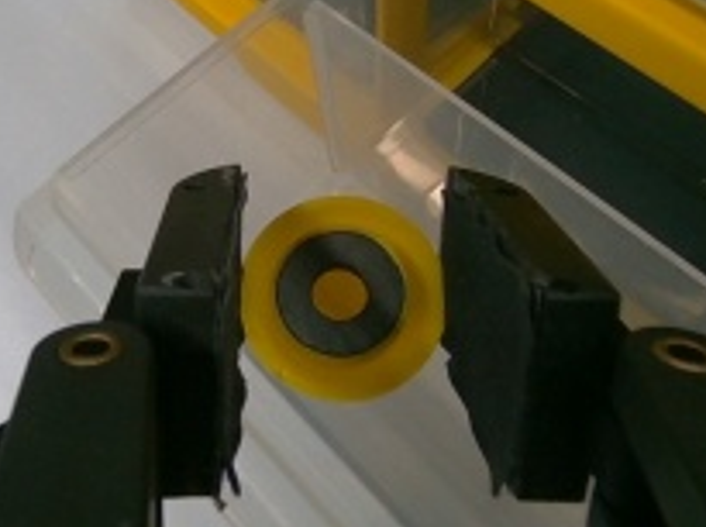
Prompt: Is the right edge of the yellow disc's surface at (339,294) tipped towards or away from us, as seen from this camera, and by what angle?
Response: 3° away

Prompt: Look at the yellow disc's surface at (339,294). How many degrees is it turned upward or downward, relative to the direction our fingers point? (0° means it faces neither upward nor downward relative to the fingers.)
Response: 35° up

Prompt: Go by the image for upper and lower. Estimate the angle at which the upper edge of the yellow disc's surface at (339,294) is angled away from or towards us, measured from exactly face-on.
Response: 8° away

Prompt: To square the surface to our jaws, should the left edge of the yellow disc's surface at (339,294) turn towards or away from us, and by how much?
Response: turn it 3° towards us

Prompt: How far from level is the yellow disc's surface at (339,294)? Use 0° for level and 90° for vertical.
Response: 14°

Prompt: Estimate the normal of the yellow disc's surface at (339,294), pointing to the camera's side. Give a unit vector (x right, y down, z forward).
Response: [0.07, -0.17, -0.98]

